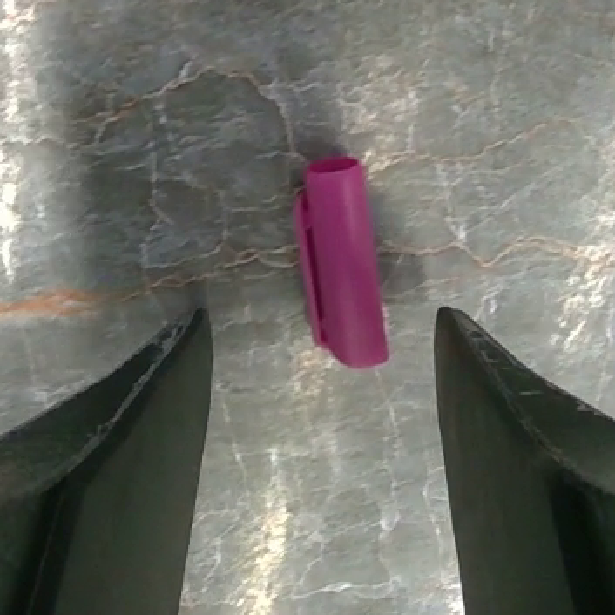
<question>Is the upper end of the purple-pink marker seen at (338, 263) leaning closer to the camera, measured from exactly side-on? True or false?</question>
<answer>true</answer>
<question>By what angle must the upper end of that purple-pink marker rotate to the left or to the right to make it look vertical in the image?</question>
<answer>turn it to the right by 6°</answer>
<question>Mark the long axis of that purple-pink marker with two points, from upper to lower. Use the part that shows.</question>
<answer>(327, 158) and (350, 369)</answer>
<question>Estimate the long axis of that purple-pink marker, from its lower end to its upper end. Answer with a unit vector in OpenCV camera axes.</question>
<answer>(-0.11, -0.89, -0.44)</answer>
